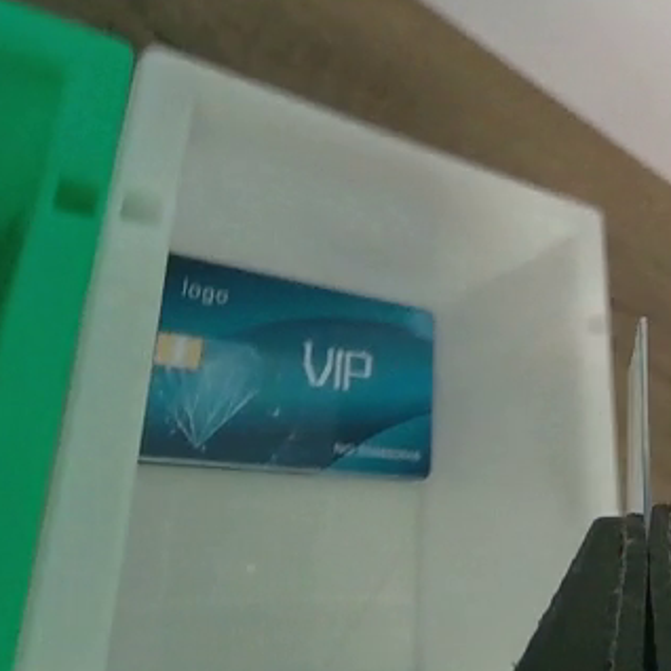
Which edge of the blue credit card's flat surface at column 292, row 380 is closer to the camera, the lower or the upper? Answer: the lower edge
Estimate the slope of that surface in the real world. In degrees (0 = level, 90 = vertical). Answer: 3°
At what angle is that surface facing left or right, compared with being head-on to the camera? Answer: right by 23°
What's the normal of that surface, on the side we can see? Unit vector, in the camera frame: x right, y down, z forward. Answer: (0.43, -0.24, -0.87)
